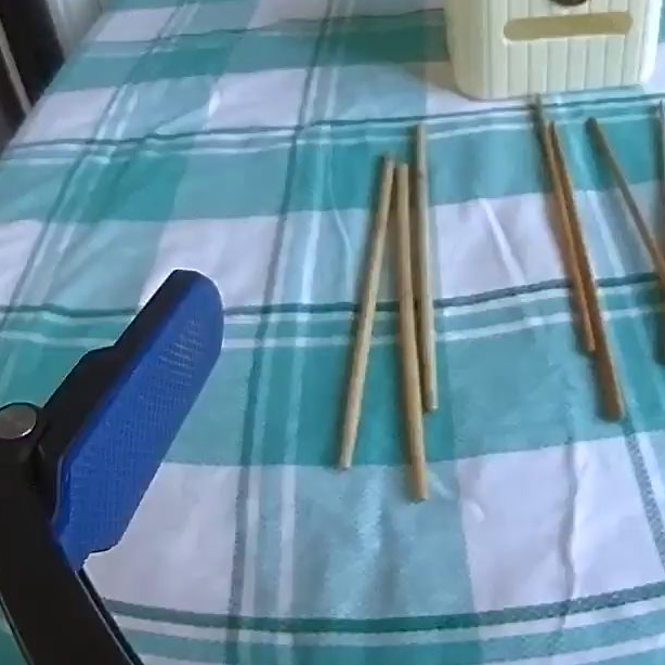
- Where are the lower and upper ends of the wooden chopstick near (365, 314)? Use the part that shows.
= (344, 469) and (391, 157)
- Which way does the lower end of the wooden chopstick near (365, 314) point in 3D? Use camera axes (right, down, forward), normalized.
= (-0.16, 0.79, -0.59)
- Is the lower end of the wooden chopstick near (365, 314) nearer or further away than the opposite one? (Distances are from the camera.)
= nearer
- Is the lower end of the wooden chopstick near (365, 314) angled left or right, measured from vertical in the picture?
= left
